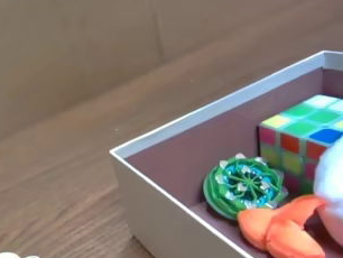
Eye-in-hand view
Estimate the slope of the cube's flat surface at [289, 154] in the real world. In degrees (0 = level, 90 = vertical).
88 deg

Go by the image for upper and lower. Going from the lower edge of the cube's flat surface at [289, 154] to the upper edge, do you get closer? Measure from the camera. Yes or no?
yes

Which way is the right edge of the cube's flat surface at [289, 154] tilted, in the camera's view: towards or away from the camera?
towards the camera

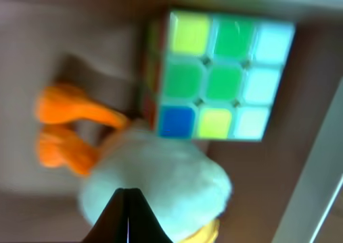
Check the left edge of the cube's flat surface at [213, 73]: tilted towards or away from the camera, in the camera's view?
towards the camera

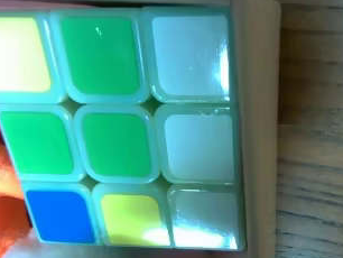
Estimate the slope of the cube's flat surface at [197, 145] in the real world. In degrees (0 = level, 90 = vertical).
4 deg

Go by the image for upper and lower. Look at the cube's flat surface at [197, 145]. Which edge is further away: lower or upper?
the lower edge

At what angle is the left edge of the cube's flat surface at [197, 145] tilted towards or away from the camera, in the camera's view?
12 deg away from the camera

